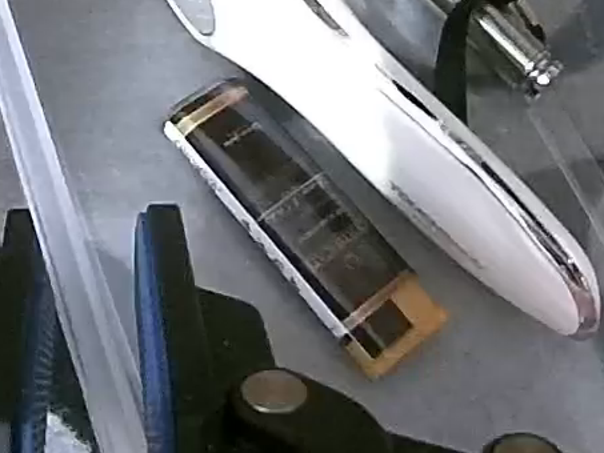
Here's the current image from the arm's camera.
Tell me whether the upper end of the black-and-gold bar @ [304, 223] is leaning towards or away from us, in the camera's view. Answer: away
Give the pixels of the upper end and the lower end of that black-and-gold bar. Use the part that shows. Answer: [190, 95] and [416, 350]
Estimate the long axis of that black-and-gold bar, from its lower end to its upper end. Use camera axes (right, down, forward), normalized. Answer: (-0.66, -0.74, 0.15)
